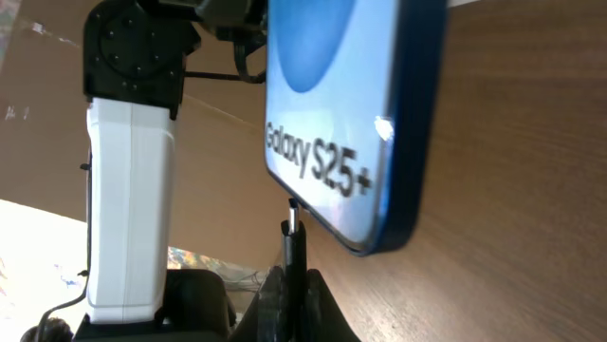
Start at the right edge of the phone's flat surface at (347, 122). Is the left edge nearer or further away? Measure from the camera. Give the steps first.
Normal (right, down, forward): (-0.93, 0.04, -0.36)
Result: Further away
